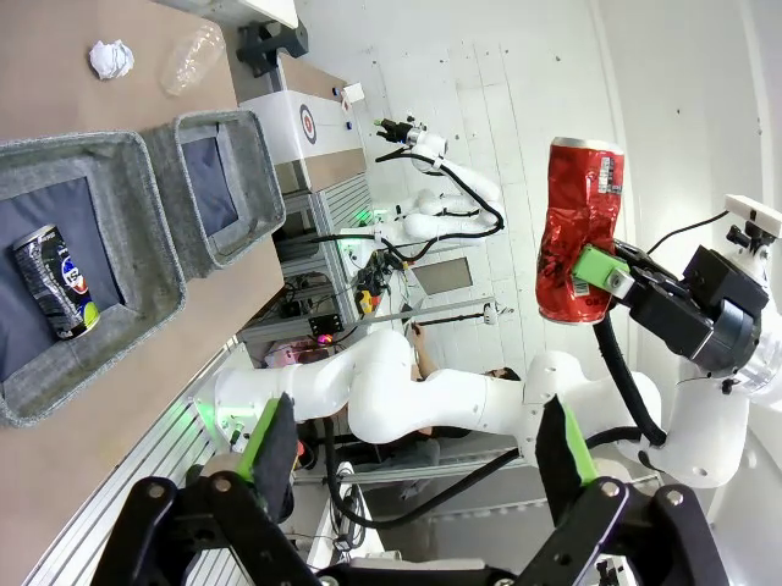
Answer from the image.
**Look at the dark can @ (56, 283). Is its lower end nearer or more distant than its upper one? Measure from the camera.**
More distant.

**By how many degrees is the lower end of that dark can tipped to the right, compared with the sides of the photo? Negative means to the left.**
28

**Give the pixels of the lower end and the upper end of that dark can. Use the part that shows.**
(84, 333) and (30, 231)

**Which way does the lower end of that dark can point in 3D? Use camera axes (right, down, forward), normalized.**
(0.22, 0.83, 0.50)

